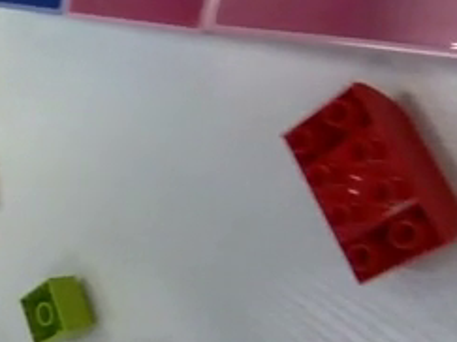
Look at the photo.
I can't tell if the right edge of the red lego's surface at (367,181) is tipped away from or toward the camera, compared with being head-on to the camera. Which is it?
Toward.

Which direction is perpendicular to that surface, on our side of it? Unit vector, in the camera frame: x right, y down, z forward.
[-0.63, -0.02, -0.78]

